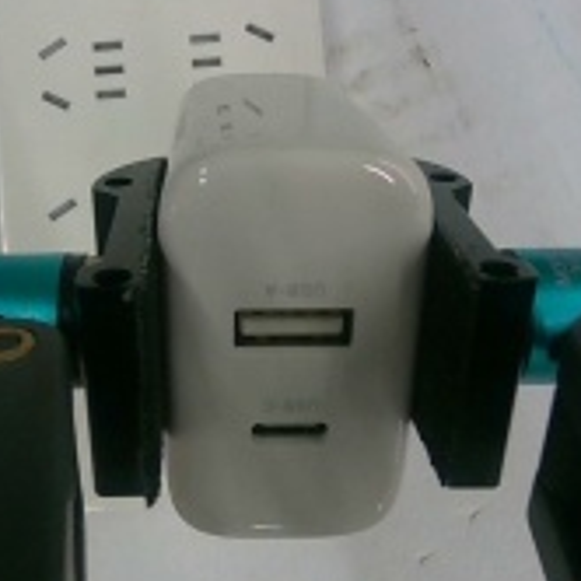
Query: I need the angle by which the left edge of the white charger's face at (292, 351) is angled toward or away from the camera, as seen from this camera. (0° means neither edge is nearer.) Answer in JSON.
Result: {"direction": "toward", "degrees": 7}
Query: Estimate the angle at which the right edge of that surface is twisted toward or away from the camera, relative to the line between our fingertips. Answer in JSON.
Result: {"direction": "none", "degrees": 0}
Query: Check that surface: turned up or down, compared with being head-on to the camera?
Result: Down
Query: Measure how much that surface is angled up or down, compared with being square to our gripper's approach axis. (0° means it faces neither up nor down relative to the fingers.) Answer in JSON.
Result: {"direction": "down", "degrees": 1}
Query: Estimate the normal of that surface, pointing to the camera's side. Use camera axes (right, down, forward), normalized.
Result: x=0.10, y=0.36, z=-0.93
